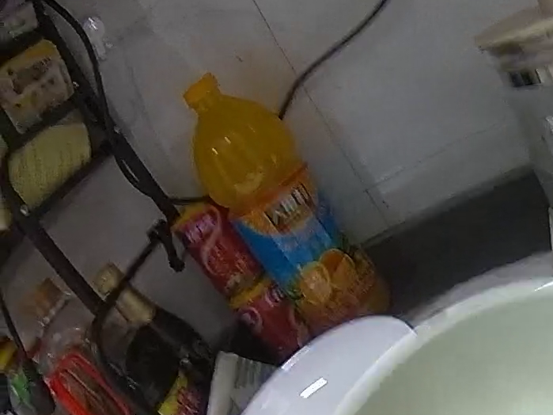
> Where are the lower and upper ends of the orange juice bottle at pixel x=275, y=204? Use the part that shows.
x=362, y=329 and x=197, y=80
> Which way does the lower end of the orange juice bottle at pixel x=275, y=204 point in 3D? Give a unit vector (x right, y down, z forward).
x=0.59, y=0.80, z=0.11
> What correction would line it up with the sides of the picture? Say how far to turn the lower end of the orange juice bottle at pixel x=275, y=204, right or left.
turn it 34 deg left
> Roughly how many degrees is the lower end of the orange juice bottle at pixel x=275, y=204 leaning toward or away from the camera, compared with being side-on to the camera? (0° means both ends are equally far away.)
6 deg away from the camera
